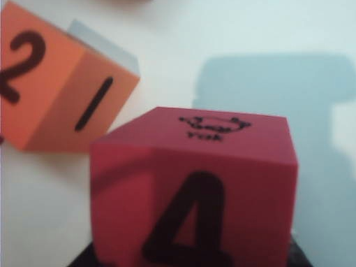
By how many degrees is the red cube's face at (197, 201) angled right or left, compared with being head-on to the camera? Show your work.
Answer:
Normal (right, down, forward): x=-0.25, y=0.21, z=-0.95
Result: 12° left
